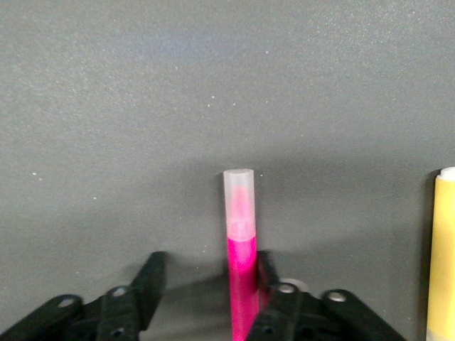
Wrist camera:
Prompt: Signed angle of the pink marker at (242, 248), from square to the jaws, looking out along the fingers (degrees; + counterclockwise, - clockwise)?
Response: 2

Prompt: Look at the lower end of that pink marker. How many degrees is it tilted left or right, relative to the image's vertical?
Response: Right by 3 deg

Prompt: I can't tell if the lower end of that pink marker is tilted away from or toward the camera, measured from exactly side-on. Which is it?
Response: Away from the camera

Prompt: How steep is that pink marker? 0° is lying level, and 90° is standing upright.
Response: 2 deg

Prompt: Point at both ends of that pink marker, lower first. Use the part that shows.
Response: (246, 340) and (238, 169)

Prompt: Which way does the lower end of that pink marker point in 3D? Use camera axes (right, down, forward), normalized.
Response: (0.06, 0.99, 0.13)

